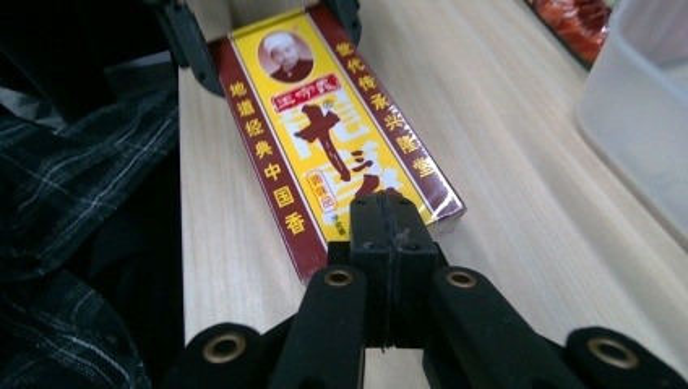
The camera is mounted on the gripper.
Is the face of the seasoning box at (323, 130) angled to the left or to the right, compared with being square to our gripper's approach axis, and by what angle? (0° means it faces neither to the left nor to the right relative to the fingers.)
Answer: to the left by 7°
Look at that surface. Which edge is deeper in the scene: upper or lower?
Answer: the upper edge
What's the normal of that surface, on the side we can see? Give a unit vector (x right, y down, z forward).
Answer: (-0.08, -0.41, -0.91)
